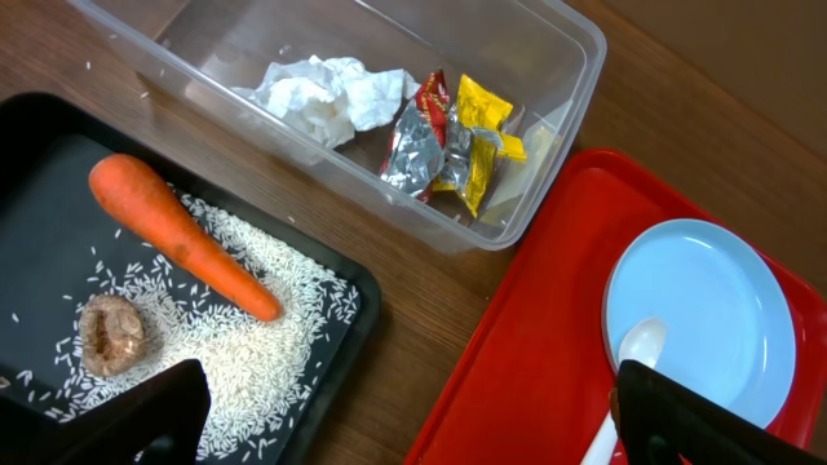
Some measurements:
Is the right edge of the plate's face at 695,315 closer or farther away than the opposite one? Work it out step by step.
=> Normal (right, down, forward): x=0.19, y=-0.20, z=-0.96
Result: Farther away.
